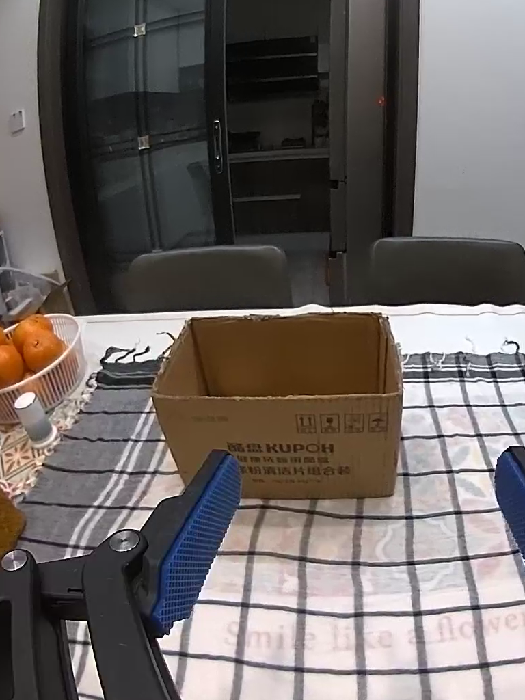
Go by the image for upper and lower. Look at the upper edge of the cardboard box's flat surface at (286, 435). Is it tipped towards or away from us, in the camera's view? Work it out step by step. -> Normal (right, down, forward): (-0.15, 0.56, -0.81)
Result: Towards.
